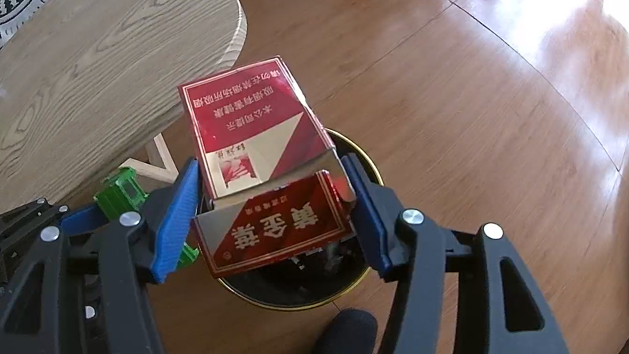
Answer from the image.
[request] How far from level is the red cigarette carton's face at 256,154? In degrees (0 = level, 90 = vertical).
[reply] 10°
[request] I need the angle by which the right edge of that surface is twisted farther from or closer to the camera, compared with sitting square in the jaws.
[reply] Closer by 6°
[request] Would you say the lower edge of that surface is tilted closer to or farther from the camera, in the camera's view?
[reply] Closer
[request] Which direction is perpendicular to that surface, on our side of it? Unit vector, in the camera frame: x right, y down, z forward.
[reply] [0.03, -0.36, -0.93]
